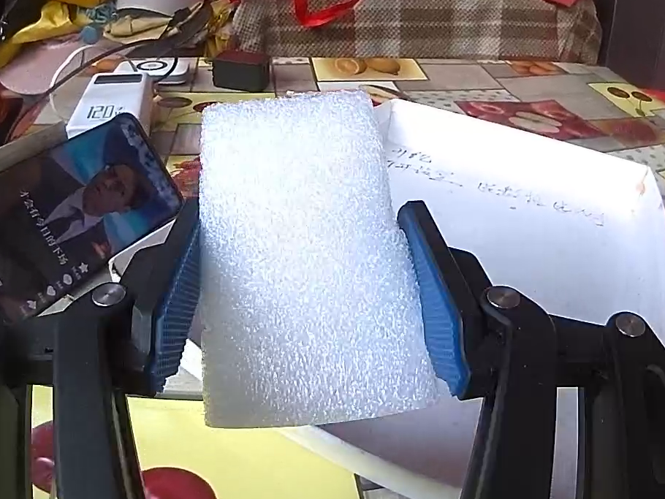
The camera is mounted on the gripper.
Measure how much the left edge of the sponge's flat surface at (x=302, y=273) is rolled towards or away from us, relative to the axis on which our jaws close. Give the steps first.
Normal (right, down, forward): x=0.05, y=-0.28, z=-0.96
Line between the fingertips: x=1.00, y=-0.01, z=0.08
Result: 2° away.
